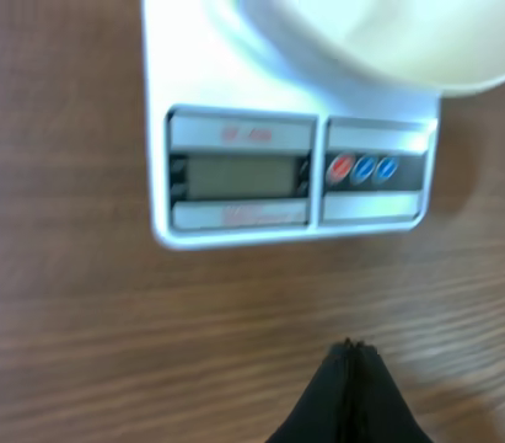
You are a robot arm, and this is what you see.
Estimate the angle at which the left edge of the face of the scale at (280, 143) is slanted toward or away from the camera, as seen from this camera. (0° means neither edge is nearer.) 19 degrees toward
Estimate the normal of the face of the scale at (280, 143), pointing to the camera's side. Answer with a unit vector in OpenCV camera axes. (0.26, 0.26, -0.93)
